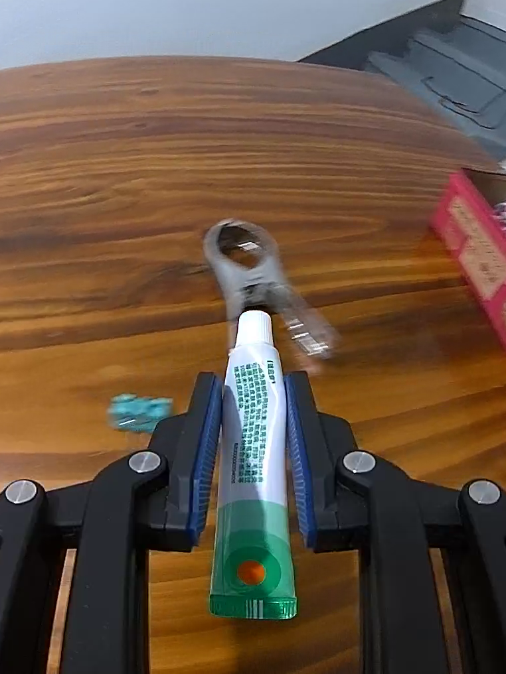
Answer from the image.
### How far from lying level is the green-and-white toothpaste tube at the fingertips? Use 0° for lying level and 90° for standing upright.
5 degrees.

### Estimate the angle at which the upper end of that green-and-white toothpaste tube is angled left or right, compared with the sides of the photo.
Right by 1 degree.

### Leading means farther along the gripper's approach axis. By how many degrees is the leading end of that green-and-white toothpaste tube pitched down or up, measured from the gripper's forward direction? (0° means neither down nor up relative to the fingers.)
Up by 25 degrees.

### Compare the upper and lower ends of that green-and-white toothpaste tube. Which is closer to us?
Lower.

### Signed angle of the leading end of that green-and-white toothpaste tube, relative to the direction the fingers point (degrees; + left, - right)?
-1

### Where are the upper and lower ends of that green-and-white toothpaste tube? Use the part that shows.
(255,310) and (250,619)

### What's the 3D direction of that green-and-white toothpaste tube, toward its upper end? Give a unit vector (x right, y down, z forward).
x=0.01, y=-0.74, z=0.67

